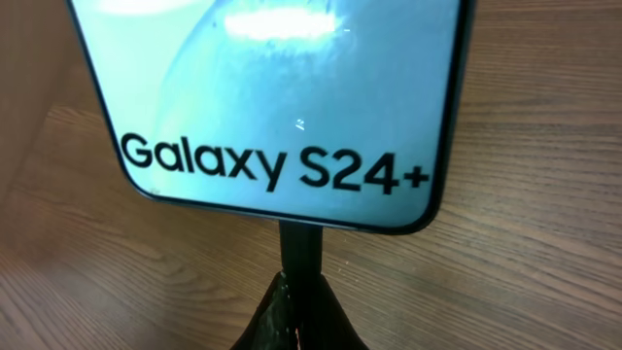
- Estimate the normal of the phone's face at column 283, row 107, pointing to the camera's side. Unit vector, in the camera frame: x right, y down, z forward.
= (-0.18, 0.40, -0.90)
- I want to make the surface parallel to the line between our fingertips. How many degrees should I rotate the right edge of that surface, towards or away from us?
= turn it 11° away from us
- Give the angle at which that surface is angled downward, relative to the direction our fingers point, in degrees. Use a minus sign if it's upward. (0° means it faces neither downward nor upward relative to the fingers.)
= -1
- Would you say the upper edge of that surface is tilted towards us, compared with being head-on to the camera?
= yep
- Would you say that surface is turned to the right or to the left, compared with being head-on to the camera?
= left
